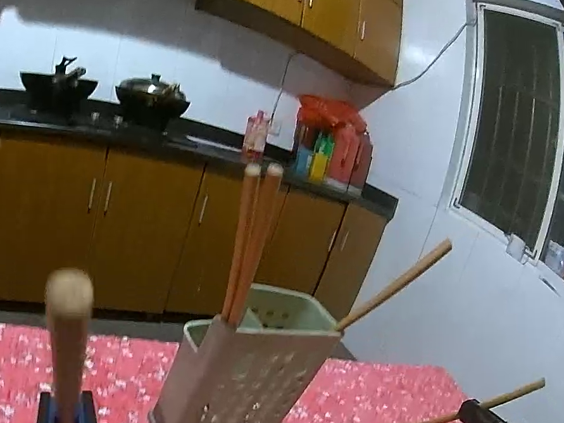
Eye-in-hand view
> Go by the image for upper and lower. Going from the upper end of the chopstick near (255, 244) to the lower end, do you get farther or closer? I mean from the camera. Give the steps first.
Ends: lower (230, 325); upper (274, 162)
Axis, upper to lower (right, down, forward): x=-0.24, y=0.76, z=0.60
Result: Farther.
